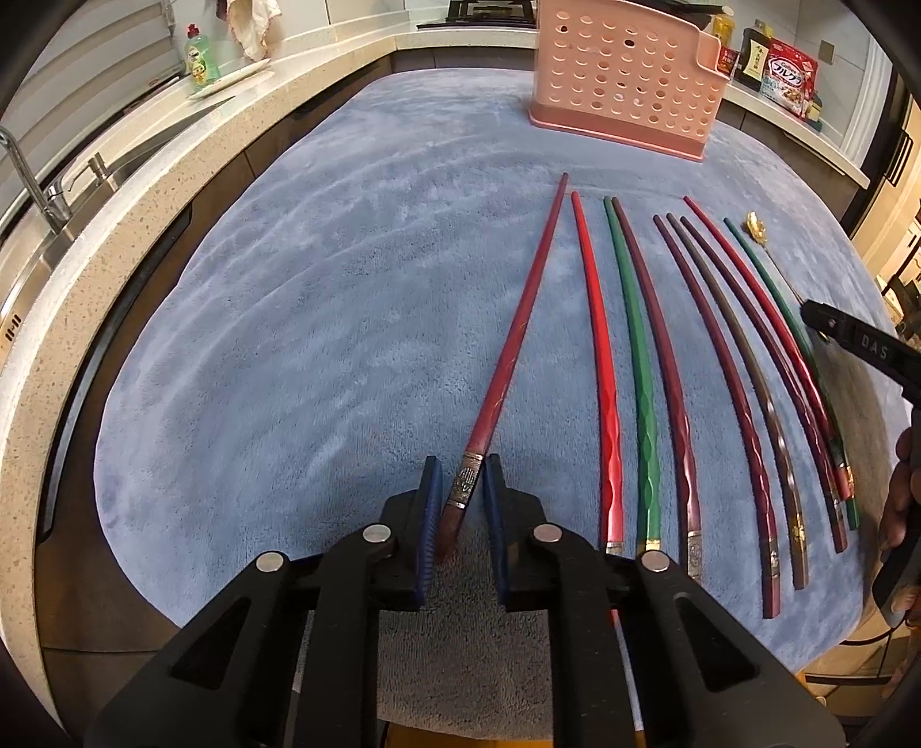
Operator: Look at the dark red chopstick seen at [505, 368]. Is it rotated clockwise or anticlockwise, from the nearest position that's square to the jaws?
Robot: clockwise
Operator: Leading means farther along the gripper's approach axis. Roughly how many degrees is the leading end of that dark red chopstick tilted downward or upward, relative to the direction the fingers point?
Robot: upward by 48 degrees
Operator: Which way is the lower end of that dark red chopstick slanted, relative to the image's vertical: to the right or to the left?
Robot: to the left
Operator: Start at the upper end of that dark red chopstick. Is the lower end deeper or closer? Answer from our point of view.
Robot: closer
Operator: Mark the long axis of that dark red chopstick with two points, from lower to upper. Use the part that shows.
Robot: [435, 560] and [565, 173]
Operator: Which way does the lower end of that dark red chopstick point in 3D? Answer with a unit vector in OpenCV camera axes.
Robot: (-0.34, 0.84, -0.43)
